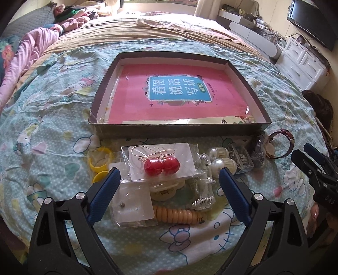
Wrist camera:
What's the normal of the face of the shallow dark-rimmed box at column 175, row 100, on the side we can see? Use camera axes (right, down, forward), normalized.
x=0.10, y=-0.50, z=-0.86

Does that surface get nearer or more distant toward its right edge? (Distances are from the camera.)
more distant

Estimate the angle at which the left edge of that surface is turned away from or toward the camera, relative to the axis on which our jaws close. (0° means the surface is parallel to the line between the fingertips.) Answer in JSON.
{"direction": "toward", "degrees": 5}

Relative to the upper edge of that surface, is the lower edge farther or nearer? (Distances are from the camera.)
nearer

